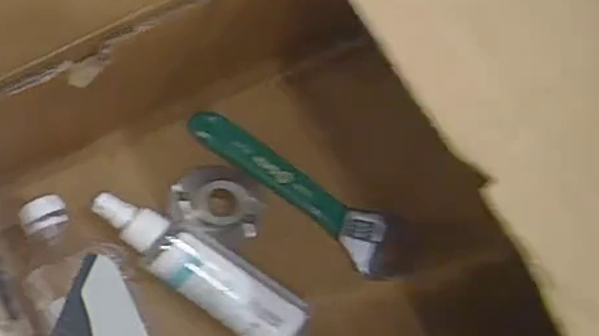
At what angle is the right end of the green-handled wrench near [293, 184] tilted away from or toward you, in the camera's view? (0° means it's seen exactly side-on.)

Away by 8°

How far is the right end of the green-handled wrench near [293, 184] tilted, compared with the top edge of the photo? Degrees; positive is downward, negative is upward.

36

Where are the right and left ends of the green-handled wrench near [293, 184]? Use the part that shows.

[402, 264] and [193, 115]

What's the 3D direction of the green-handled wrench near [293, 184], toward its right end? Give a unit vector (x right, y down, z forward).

x=0.76, y=0.64, z=0.13

